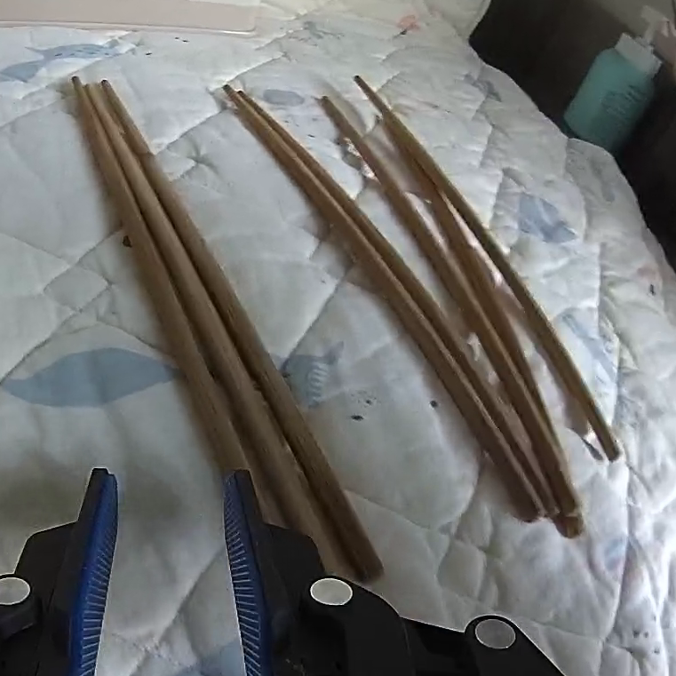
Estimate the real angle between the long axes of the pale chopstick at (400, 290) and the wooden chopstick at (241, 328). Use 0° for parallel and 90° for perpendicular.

0°.

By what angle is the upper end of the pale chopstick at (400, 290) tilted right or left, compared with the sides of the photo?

Left by 36°.

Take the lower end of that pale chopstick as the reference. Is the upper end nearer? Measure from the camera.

No.

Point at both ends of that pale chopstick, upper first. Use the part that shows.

(229, 84) and (540, 515)

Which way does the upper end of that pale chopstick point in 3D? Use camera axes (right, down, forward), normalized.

(-0.50, -0.78, 0.37)

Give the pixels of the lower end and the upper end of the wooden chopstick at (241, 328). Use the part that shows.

(371, 579) and (100, 82)

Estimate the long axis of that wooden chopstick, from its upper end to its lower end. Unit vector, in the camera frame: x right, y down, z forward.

(0.50, 0.79, -0.37)

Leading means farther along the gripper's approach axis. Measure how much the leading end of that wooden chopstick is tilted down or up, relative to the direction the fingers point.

Up by 43°.

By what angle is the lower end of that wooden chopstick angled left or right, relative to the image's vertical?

Right by 29°.

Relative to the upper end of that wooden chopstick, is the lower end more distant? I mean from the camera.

No.

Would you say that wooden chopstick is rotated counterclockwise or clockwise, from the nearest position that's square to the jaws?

Counterclockwise.

